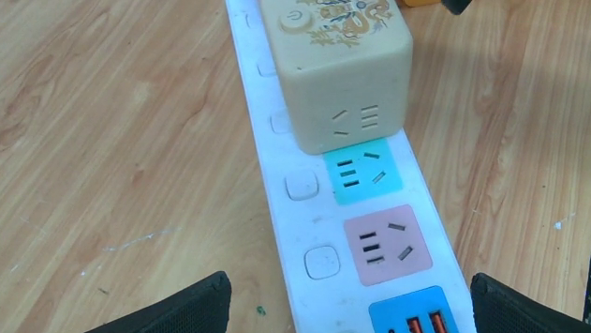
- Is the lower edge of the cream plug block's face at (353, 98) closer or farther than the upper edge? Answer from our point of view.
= Farther
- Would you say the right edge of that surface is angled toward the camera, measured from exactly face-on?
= Nope
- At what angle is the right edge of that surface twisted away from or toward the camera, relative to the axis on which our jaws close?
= Away by 16°
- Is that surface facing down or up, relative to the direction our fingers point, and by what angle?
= Down by 14°
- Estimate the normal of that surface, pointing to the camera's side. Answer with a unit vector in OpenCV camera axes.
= (0.19, 0.79, -0.58)
